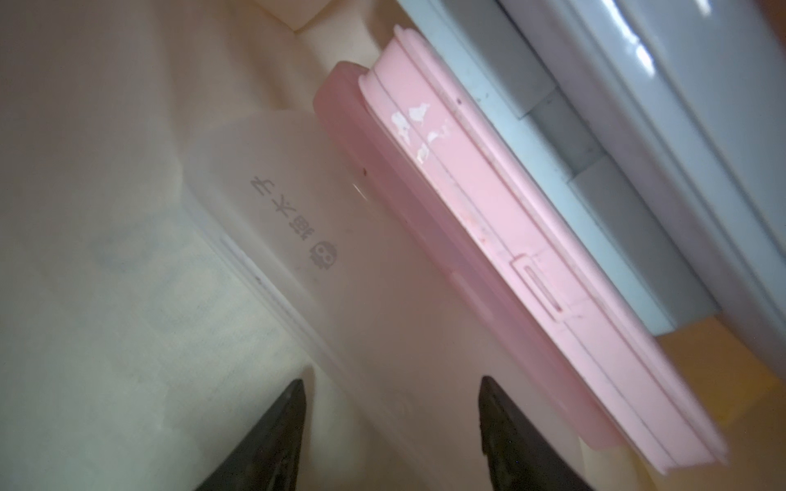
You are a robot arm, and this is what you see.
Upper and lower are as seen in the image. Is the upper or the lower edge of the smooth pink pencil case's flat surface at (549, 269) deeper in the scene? Lower.
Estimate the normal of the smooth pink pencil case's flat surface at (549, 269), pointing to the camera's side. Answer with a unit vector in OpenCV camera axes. (-0.25, 0.35, -0.90)
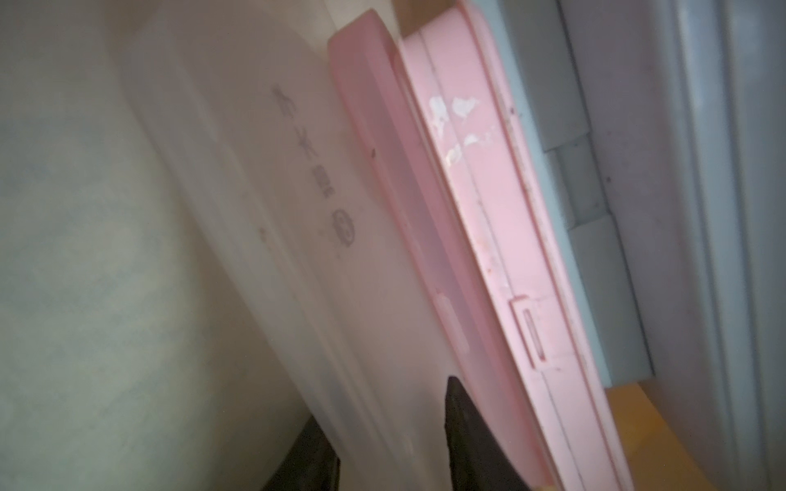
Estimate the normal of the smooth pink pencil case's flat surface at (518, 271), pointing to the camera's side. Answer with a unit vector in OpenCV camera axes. (-0.07, 0.32, -0.95)
